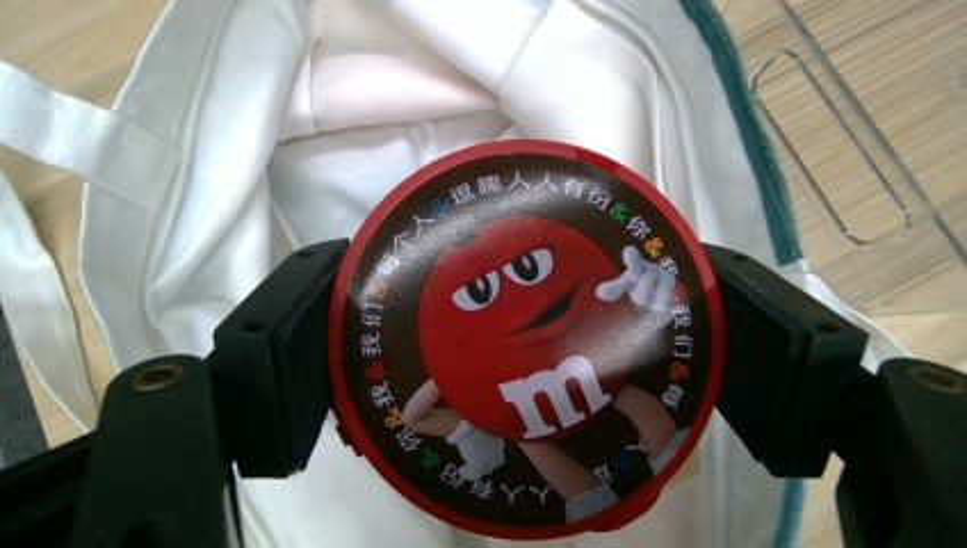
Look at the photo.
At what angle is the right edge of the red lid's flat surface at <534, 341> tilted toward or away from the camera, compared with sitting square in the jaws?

0°.

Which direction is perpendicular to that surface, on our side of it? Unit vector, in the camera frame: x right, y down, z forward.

[0.00, -0.05, -1.00]

